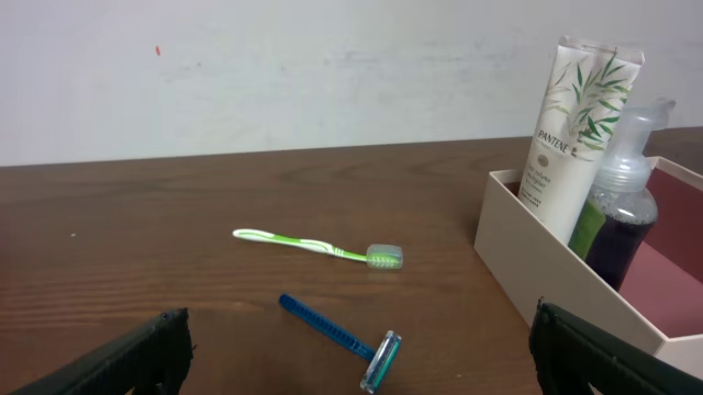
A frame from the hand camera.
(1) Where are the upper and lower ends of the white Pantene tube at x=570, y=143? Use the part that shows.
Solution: x=603, y=37 and x=540, y=236
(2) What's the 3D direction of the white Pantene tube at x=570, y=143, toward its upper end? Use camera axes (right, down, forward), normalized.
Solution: (0.06, -0.91, -0.42)
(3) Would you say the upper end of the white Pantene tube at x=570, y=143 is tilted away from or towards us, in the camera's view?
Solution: towards us
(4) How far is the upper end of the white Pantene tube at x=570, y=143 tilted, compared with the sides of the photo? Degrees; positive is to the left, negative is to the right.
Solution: -18
